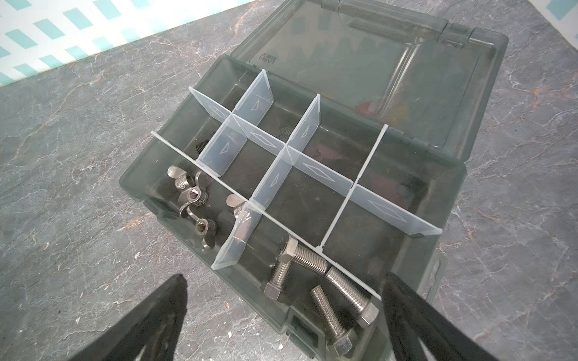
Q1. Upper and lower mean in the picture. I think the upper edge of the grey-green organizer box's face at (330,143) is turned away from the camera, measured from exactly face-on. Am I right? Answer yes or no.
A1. yes

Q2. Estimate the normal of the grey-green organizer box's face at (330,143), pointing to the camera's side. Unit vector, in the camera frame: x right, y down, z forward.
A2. x=-0.12, y=-0.30, z=-0.95

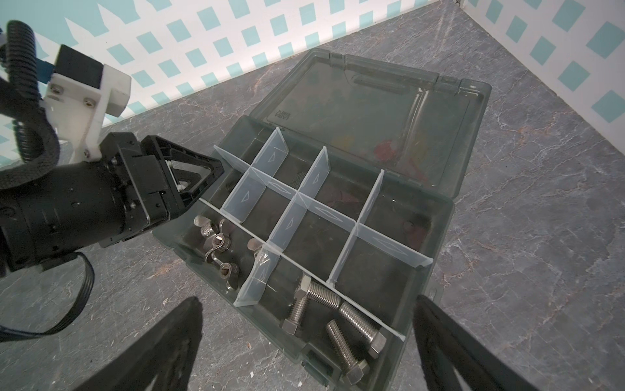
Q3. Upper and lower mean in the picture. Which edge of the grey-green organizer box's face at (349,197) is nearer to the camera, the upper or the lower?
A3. lower

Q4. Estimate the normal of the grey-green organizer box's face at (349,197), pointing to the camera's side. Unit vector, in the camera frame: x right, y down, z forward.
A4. x=-0.17, y=-0.41, z=-0.90

